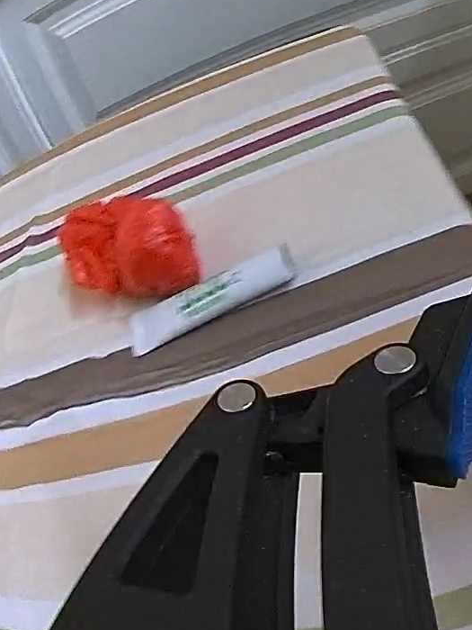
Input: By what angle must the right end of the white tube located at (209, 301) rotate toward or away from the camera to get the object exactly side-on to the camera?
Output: Turn it away from the camera by 29°.
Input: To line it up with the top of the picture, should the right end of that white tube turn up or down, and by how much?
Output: Turn it down by 28°.
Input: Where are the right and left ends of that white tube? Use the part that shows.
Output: (292, 256) and (128, 345)
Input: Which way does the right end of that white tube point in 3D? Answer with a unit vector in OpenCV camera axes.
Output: x=0.80, y=-0.42, z=-0.44
